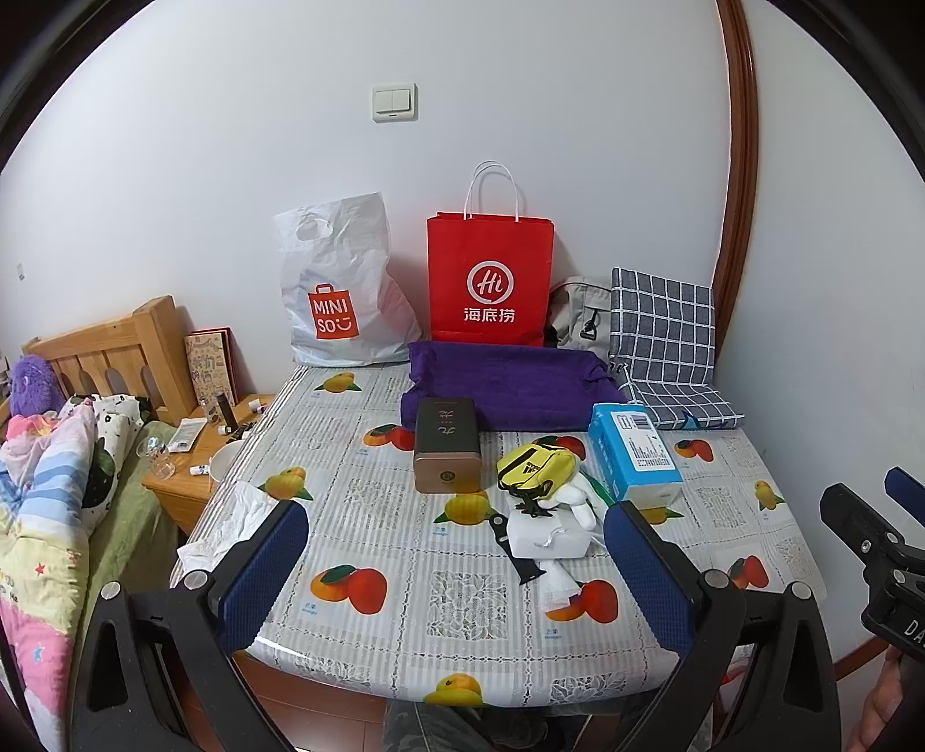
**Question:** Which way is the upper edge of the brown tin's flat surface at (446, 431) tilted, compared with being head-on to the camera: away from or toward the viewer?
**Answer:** away

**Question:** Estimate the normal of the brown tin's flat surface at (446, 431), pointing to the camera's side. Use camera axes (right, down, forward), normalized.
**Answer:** (0.02, -0.84, -0.55)

